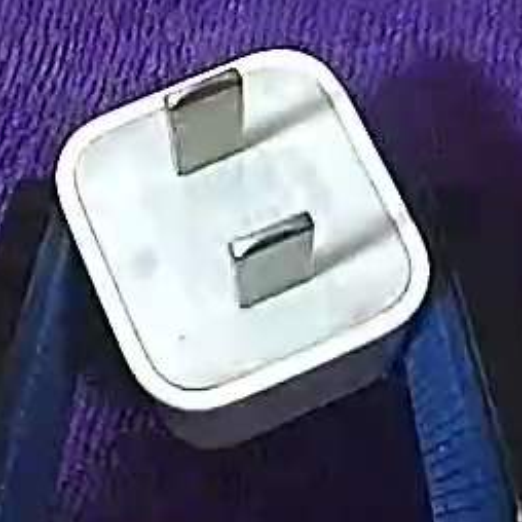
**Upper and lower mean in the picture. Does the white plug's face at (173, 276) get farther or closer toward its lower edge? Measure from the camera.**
Closer

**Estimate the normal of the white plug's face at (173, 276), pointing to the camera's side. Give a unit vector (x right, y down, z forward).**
(-0.05, -0.17, -0.98)

